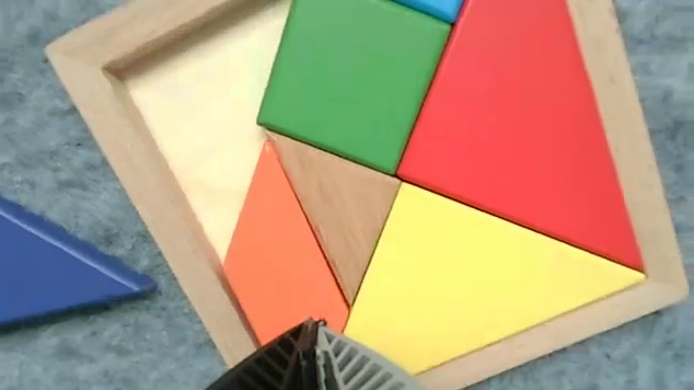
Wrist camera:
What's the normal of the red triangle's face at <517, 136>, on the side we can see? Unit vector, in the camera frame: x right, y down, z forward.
x=0.00, y=0.12, z=-0.99
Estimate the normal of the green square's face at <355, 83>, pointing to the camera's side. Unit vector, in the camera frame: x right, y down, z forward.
x=0.00, y=0.13, z=-0.99
